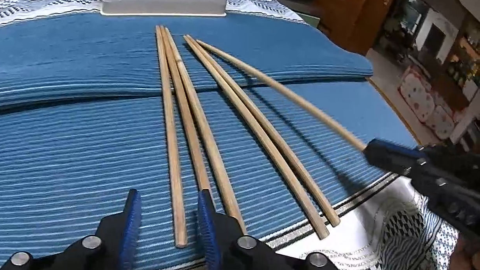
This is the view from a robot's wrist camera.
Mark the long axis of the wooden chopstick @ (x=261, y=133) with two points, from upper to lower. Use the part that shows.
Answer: (x=185, y=36) and (x=324, y=237)
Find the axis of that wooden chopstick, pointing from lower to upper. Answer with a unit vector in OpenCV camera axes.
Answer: x=-0.51, y=-0.77, z=0.38
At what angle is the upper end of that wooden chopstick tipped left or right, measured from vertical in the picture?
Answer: Left by 35 degrees.
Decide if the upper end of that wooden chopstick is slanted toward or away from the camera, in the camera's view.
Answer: Away from the camera.
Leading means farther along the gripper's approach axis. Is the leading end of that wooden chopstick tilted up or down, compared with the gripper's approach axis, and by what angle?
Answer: Up by 41 degrees.
